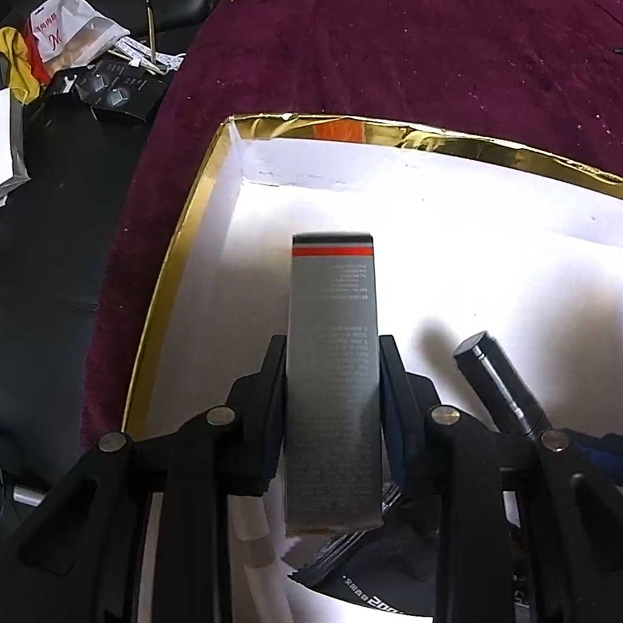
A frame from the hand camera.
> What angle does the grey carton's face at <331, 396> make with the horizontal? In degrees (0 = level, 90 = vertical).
5°.
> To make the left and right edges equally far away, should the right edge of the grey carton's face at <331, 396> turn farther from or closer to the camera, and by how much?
0°.
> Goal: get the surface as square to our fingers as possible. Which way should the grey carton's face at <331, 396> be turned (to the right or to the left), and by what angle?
Turn it right by 1°.
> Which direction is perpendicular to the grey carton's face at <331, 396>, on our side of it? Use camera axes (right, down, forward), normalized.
x=-0.05, y=-0.29, z=-0.96
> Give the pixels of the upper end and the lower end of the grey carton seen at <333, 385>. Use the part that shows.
<334, 232> and <331, 535>
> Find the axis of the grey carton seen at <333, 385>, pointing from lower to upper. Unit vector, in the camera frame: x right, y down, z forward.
x=0.03, y=-0.96, z=0.29
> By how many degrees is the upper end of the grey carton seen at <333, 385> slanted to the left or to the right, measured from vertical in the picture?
0°.
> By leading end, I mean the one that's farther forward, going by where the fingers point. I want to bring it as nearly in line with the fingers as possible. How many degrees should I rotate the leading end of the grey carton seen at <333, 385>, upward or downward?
Turn it down by 48°.
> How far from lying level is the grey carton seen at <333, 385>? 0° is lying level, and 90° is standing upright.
4°.
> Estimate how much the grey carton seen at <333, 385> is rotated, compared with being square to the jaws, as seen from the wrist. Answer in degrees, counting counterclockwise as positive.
-1
